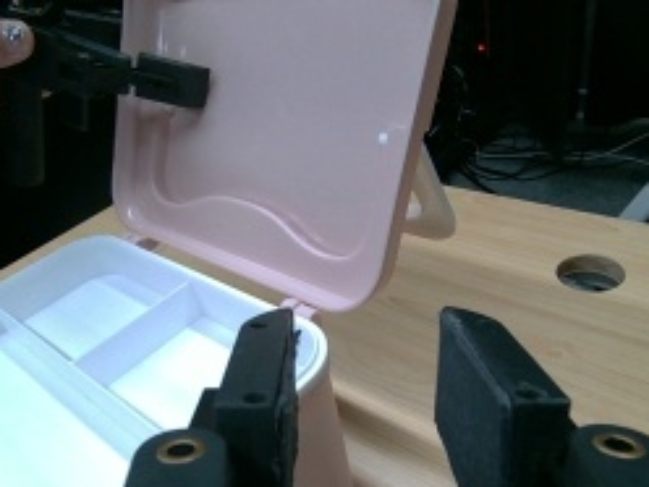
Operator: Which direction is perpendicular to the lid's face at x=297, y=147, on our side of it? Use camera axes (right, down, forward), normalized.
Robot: [-0.62, 0.06, -0.78]
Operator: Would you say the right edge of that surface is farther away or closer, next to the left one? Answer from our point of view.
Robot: Closer
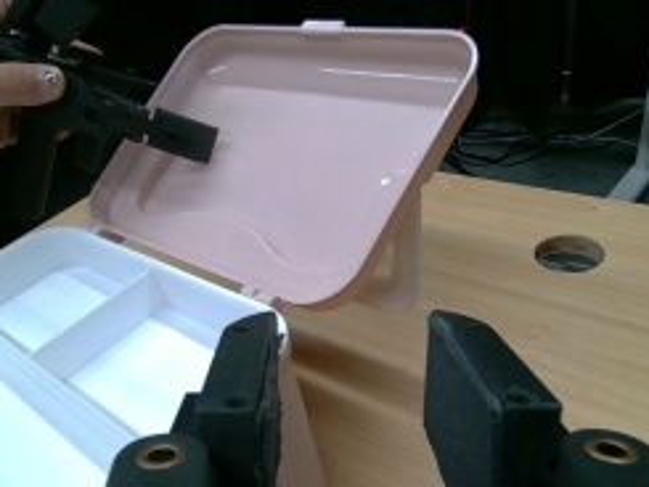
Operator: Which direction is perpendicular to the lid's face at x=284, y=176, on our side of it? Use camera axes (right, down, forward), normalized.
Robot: [-0.38, -0.50, -0.78]
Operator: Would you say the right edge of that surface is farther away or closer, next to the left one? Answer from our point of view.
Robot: Closer
